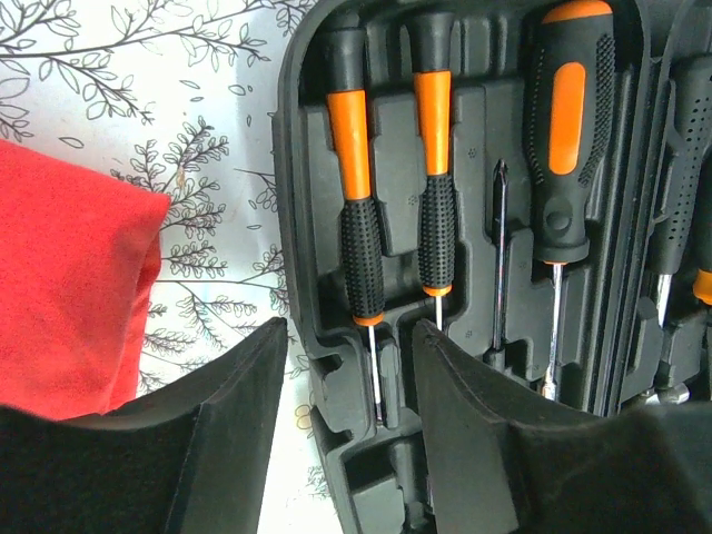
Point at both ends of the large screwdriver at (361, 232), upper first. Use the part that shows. (342, 29) and (378, 421)
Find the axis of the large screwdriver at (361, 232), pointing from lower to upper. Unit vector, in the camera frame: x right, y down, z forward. x=-0.09, y=-0.93, z=-0.36
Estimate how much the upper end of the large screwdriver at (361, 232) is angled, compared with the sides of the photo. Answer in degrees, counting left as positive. 5
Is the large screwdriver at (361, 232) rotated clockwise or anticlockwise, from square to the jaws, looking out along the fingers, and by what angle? 6° anticlockwise.
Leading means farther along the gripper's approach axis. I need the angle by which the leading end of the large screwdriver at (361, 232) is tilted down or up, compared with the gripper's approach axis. 62° up.
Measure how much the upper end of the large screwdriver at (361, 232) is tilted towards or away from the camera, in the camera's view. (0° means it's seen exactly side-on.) 20° towards.
